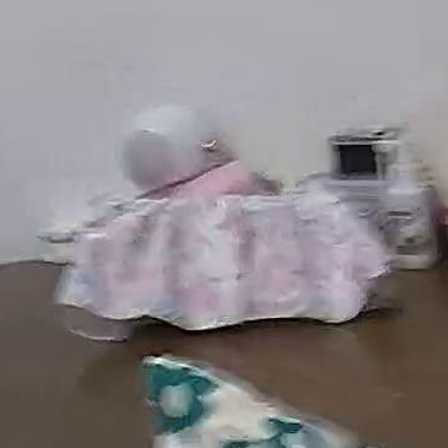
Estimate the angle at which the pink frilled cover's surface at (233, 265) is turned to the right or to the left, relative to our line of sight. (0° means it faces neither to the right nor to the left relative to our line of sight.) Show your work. Normal (right, down, forward): (0.00, -0.57, -0.82)
Result: 1° right
